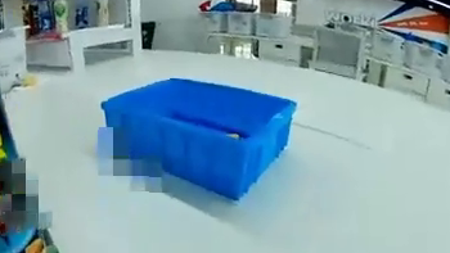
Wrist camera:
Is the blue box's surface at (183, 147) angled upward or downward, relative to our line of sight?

Down.

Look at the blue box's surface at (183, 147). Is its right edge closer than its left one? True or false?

True.

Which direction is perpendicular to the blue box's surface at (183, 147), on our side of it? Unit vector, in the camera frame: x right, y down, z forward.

x=-0.50, y=0.37, z=-0.78

